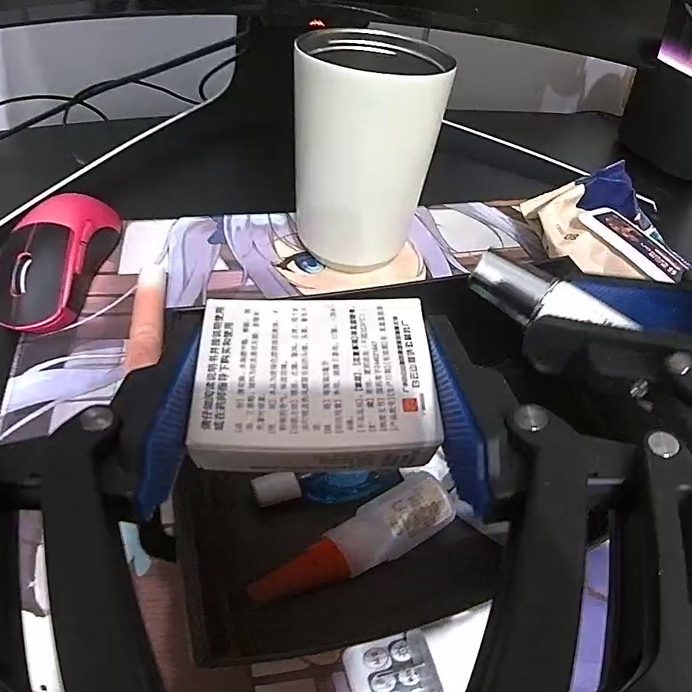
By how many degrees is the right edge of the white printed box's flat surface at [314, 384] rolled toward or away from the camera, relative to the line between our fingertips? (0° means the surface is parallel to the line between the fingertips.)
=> 0°
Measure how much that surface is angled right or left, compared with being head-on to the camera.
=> Right by 1°
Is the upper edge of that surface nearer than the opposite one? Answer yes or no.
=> No
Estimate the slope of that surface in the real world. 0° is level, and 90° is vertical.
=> 8°
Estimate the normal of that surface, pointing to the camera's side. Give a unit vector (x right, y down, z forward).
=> (0.07, -0.50, -0.86)
